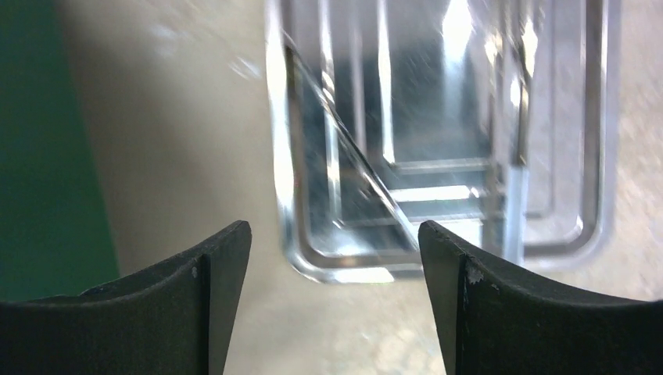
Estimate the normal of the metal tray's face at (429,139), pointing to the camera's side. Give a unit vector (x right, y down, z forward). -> [-0.03, 0.08, -1.00]
